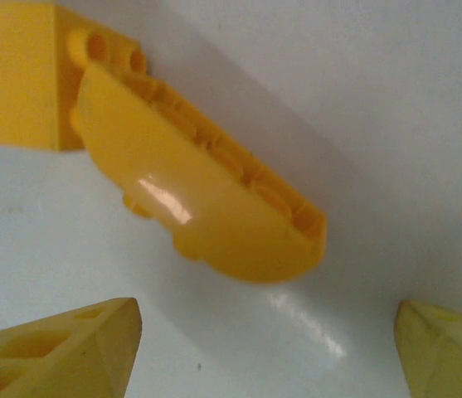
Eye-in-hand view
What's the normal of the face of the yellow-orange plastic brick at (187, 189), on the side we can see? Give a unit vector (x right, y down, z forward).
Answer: x=-0.31, y=0.21, z=-0.93
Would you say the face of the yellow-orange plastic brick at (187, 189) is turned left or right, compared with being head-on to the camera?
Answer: Left
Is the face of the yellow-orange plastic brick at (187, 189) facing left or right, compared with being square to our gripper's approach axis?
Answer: Left
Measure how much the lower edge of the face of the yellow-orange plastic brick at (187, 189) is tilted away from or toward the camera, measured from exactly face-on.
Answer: Away by 12 degrees
